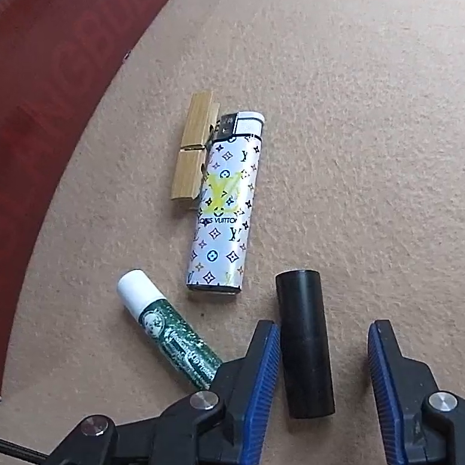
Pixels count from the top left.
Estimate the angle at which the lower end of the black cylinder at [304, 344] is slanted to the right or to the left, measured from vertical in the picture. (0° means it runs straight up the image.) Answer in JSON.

{"direction": "right", "degrees": 6}

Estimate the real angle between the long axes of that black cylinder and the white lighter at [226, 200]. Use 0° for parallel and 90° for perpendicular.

11 degrees.

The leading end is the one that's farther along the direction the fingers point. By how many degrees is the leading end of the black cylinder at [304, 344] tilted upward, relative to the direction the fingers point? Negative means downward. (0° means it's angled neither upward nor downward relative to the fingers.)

62

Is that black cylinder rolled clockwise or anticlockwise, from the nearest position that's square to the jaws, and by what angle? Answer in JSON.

{"direction": "anticlockwise", "degrees": 7}

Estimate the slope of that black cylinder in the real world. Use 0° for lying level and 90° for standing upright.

7 degrees.

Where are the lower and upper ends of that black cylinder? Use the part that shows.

[312, 418] and [296, 269]

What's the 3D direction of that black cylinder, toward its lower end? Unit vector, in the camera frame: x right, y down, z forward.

x=0.05, y=0.97, z=-0.26

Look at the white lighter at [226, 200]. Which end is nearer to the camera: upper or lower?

Lower.

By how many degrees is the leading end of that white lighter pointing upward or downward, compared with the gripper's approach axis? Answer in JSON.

{"direction": "up", "degrees": 55}

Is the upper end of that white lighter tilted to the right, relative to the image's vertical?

Yes.

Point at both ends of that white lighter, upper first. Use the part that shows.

[243, 109] and [213, 292]

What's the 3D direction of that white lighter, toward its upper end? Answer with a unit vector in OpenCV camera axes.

x=0.13, y=-0.94, z=0.32

